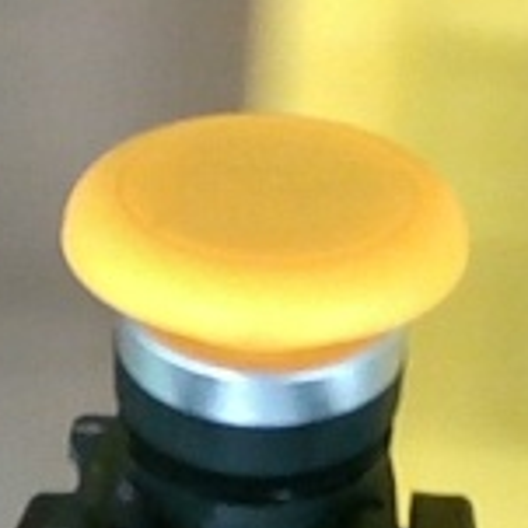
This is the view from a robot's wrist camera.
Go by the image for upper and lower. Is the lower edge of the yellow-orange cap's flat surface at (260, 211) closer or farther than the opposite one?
closer
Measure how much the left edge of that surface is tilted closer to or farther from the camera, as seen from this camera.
0 degrees
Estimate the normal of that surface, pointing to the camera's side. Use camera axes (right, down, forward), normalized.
(0.00, -0.78, -0.62)
